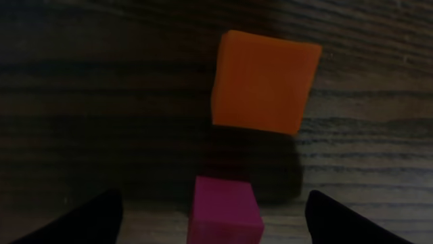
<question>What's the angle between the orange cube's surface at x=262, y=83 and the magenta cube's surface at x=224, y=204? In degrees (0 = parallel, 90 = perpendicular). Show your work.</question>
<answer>Normal (right, down, forward): [0.04, 0.34, -0.94]
Other normal: [0.15, -0.93, -0.33]
Result: 90 deg</answer>
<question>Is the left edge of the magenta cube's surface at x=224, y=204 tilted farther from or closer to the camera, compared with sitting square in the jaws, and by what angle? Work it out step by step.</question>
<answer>Normal (right, down, forward): [0.15, -0.93, -0.33]
Line between the fingertips: [1.00, 0.01, -0.04]
Result: Closer by 9 deg</answer>
